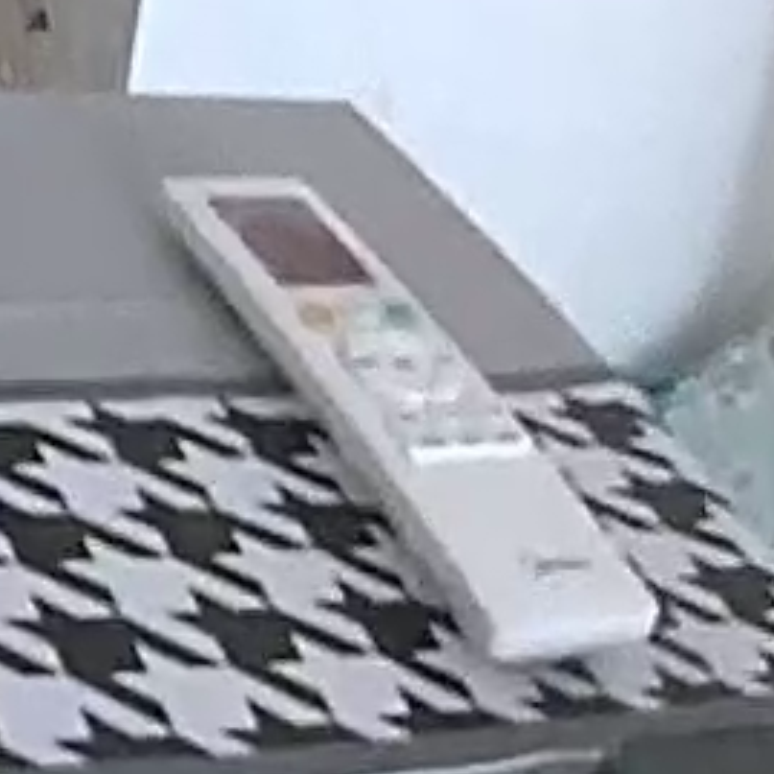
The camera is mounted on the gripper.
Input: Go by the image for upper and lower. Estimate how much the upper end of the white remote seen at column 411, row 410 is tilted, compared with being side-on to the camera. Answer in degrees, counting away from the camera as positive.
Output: 44
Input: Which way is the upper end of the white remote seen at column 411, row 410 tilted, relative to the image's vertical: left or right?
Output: Left
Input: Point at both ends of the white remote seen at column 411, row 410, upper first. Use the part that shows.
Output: column 197, row 154 and column 604, row 680
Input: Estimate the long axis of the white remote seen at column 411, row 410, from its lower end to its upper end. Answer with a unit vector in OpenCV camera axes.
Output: x=-0.47, y=-0.55, z=0.69
